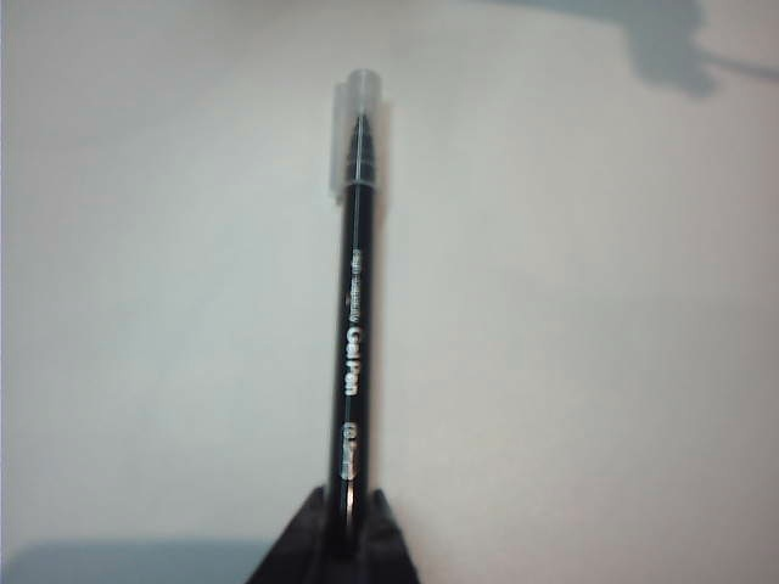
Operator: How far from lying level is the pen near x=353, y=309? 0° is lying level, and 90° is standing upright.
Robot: 0°
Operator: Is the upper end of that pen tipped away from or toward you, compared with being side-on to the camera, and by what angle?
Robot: Away by 28°
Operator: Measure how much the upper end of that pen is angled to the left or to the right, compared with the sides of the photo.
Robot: Right by 1°
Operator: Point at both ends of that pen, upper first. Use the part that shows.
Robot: x=359, y=69 and x=347, y=555
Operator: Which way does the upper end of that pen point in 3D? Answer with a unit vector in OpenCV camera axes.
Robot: [-0.01, -0.91, 0.42]
